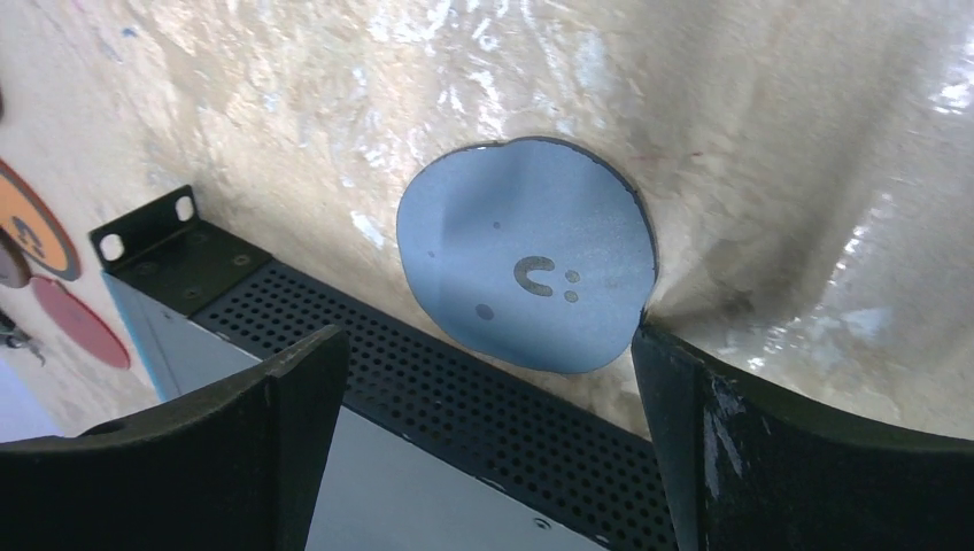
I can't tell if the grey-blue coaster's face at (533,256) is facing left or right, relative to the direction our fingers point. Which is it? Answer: left
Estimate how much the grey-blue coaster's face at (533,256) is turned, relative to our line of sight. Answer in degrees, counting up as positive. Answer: -33
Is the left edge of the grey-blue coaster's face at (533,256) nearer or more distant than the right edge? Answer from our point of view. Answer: more distant
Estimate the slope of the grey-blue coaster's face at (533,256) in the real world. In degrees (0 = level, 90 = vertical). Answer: 1°
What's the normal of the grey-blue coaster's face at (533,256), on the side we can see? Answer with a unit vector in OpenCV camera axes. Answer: [-0.43, 0.53, -0.73]
